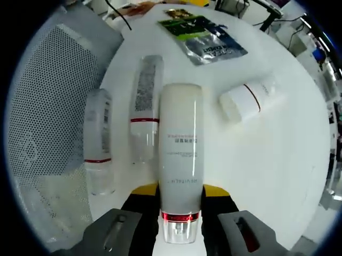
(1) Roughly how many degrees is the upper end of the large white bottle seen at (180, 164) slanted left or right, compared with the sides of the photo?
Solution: 0 deg
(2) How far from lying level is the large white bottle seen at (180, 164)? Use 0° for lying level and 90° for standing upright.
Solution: 1 deg
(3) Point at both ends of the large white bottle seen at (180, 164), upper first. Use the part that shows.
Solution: (179, 83) and (180, 243)
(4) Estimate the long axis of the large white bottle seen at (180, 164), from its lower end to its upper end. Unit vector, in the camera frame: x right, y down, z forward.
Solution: [-0.01, -0.99, 0.13]
